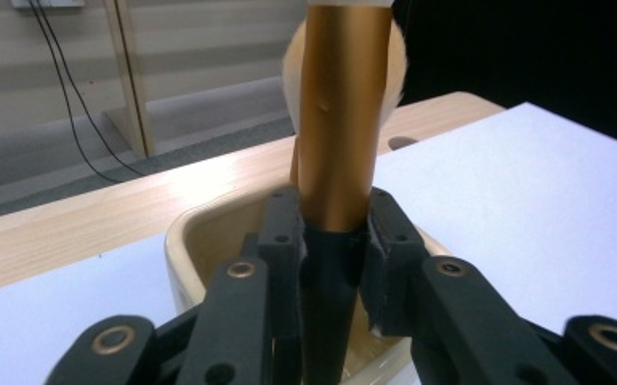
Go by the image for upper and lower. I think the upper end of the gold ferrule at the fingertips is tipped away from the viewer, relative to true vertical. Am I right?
Yep.

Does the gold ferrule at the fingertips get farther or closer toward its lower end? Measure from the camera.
Farther.

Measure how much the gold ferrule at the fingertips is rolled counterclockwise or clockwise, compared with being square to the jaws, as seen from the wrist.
2° clockwise.

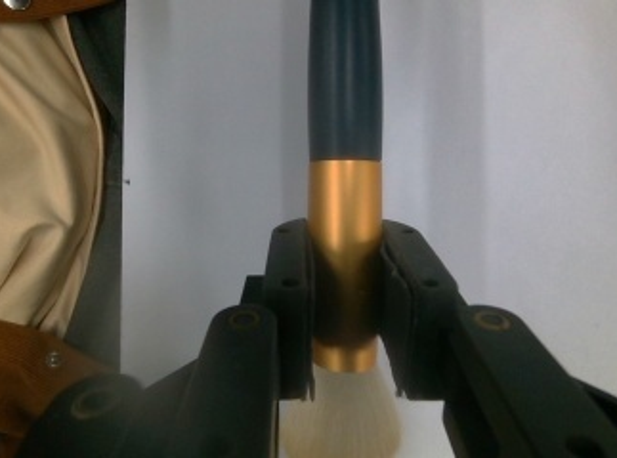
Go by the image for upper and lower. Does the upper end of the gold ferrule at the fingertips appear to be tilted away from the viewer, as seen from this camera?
Nope.

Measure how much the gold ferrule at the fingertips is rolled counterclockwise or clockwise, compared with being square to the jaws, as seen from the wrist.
1° clockwise.

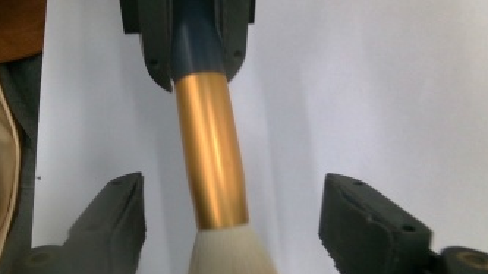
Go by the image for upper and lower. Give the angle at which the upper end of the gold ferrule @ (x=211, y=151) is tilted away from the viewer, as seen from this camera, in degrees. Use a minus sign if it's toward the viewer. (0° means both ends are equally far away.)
10

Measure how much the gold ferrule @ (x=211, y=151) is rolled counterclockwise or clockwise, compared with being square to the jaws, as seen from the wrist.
10° counterclockwise.

